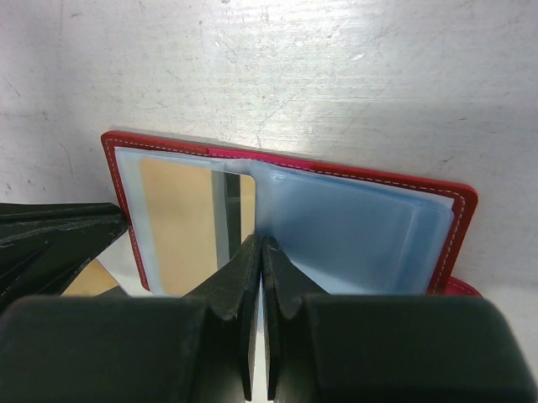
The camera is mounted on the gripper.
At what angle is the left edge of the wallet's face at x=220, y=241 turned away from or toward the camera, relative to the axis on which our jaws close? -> away by 19 degrees
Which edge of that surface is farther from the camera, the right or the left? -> left
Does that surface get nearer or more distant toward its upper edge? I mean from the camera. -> nearer
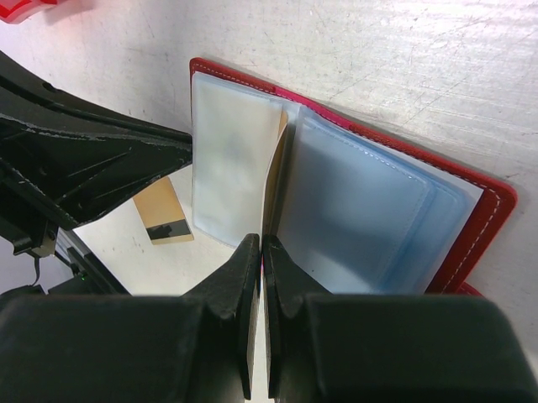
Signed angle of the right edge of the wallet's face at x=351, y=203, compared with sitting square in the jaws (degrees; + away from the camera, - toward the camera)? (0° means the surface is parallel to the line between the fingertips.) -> -44
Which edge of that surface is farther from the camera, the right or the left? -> left
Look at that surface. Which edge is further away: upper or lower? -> lower
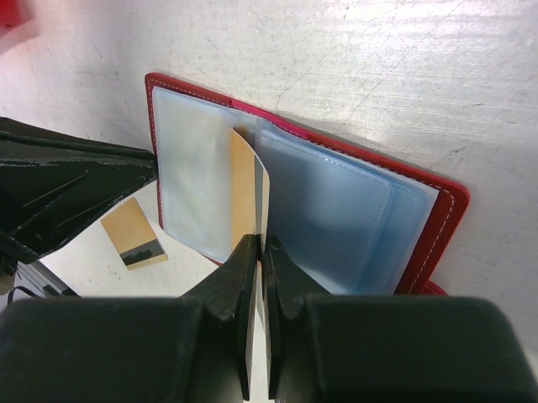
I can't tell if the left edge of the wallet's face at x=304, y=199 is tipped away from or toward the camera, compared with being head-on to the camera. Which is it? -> away
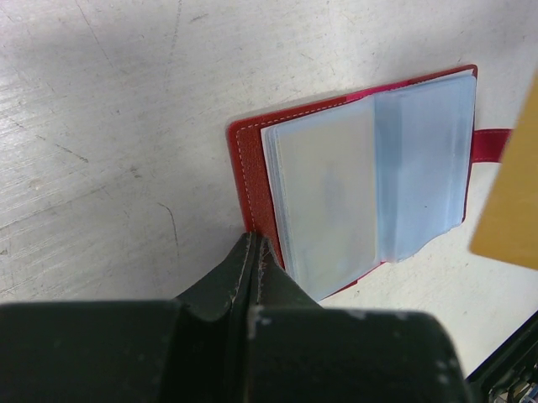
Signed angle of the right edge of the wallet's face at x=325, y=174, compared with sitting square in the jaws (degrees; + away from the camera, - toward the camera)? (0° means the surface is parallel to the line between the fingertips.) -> 27
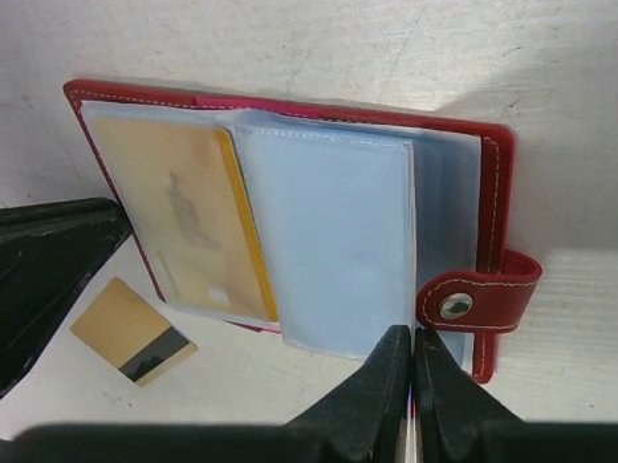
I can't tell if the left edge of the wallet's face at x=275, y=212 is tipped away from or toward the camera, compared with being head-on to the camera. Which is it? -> away
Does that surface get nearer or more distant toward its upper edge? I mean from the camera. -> nearer
